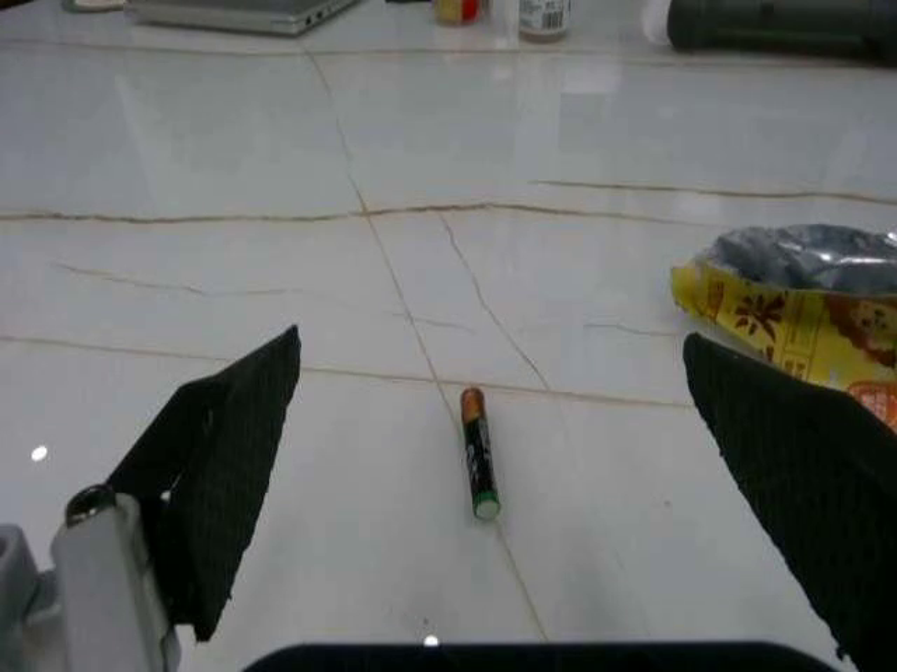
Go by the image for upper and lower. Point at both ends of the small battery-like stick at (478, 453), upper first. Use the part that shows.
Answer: (469, 388) and (488, 520)
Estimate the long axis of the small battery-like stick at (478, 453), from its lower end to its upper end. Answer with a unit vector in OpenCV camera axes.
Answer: [-0.10, -0.65, 0.75]
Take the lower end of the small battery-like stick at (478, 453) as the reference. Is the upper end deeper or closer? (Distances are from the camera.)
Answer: deeper
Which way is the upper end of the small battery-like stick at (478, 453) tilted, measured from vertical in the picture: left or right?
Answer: left
